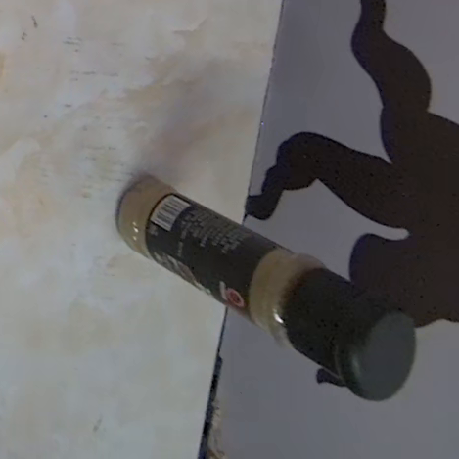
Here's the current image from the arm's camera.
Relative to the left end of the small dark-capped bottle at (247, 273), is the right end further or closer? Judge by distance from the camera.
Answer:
closer
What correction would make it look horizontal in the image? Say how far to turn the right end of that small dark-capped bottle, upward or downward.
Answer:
turn it 31 deg up
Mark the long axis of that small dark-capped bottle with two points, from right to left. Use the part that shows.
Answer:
(409, 371) and (122, 198)
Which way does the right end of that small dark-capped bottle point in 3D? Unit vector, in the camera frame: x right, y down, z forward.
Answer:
x=0.78, y=0.38, z=-0.49
